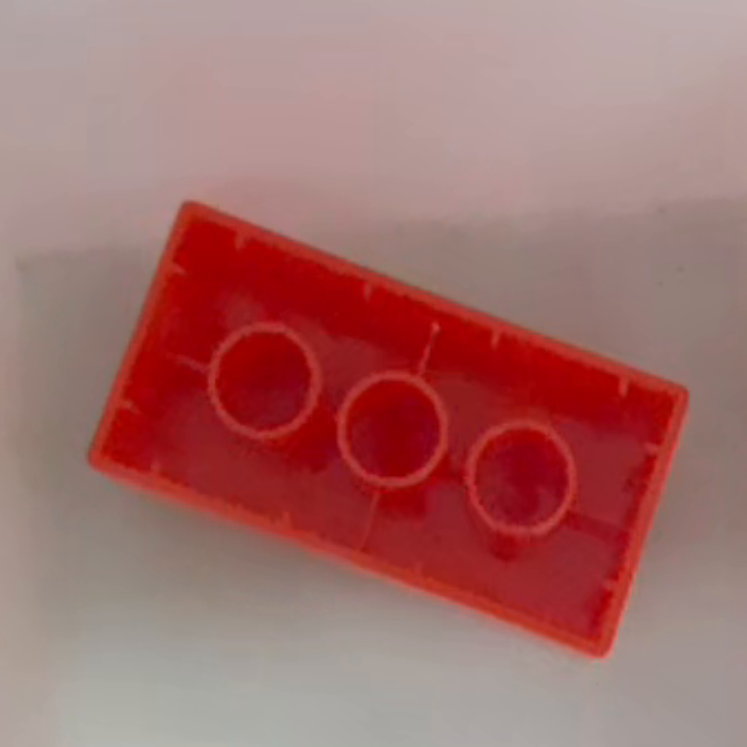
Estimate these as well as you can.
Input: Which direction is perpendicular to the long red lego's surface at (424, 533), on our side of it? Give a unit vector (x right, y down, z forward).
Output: [-0.05, -0.21, -0.98]
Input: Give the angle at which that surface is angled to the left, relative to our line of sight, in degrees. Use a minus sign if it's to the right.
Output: 1
